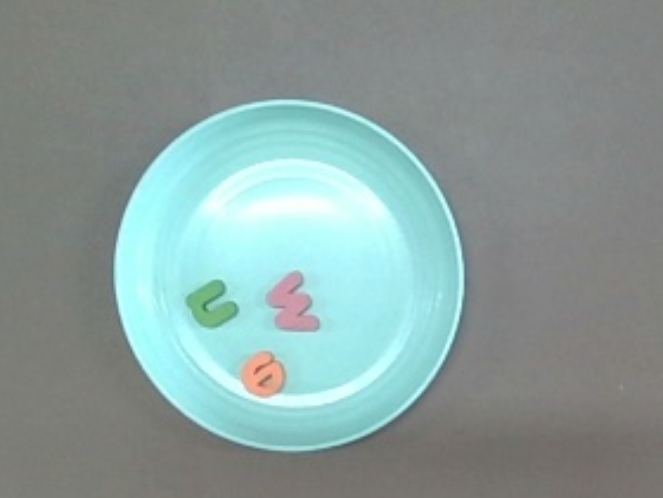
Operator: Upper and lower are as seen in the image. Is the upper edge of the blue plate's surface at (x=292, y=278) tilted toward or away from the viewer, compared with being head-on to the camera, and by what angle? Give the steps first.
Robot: Normal (right, down, forward): [-0.06, -0.02, -1.00]
Result: 0°
